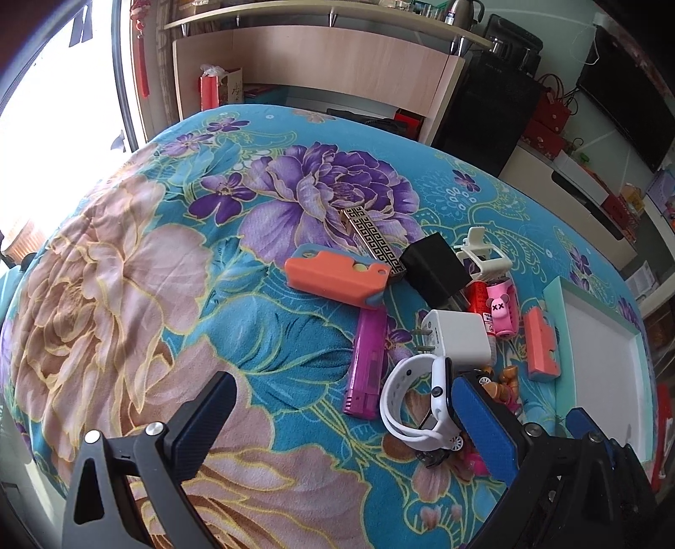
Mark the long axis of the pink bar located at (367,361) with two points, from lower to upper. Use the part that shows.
(358,418) and (374,304)

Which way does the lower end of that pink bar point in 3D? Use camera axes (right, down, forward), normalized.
(-0.18, 0.72, -0.67)

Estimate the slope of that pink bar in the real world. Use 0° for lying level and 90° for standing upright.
6°

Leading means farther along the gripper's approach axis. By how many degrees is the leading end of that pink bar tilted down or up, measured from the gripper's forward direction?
37° up

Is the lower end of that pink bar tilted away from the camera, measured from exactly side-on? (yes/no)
No

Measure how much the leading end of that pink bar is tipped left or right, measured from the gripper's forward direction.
12° right

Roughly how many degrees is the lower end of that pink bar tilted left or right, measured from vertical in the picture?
8° left

